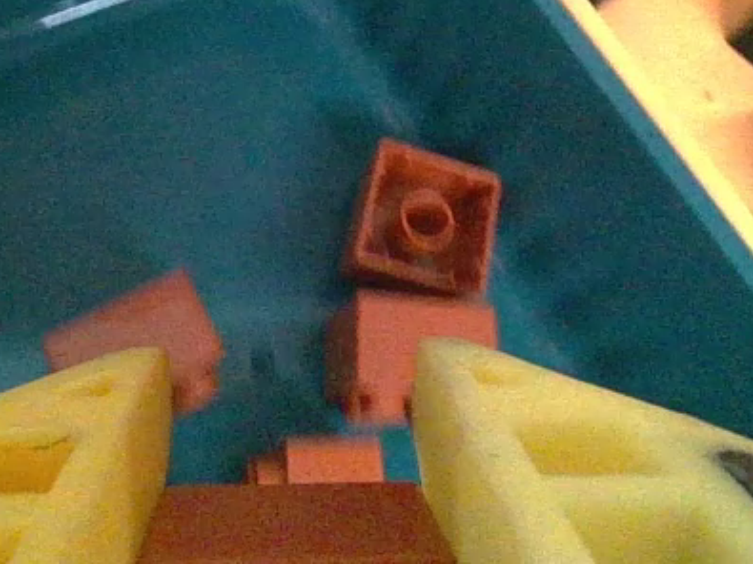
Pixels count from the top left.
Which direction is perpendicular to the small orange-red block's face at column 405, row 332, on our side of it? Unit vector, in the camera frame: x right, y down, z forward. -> x=0.27, y=-0.20, z=-0.94
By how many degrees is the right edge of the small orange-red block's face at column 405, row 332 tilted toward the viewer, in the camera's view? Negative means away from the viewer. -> -18
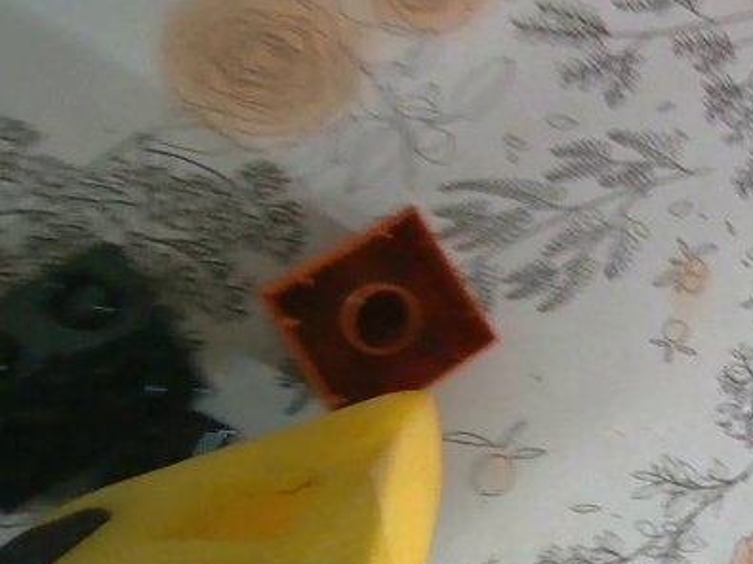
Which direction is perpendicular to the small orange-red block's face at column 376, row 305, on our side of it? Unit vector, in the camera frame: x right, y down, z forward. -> x=0.00, y=-0.14, z=-0.99
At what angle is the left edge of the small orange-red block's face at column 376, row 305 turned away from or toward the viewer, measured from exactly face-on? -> 0°.
